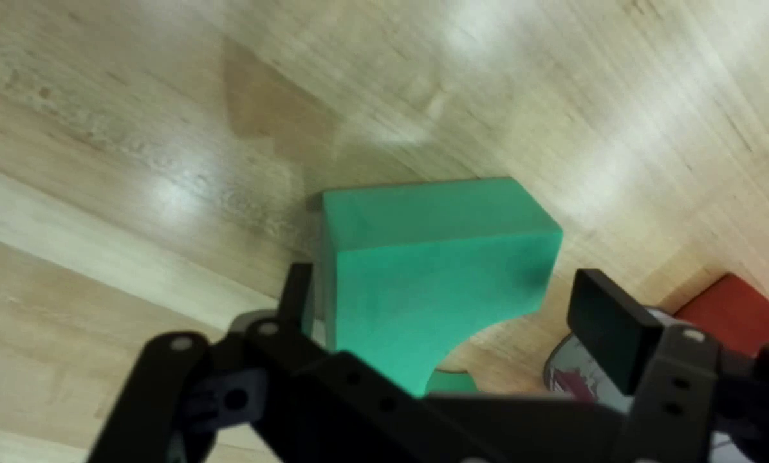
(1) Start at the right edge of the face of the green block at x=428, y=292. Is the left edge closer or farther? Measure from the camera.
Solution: Closer
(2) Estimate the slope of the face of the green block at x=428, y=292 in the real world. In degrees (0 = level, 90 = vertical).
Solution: 4°
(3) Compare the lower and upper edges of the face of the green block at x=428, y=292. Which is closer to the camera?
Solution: Upper
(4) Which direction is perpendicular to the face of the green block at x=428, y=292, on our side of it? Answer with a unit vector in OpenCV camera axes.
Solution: [0.25, 0.51, -0.82]
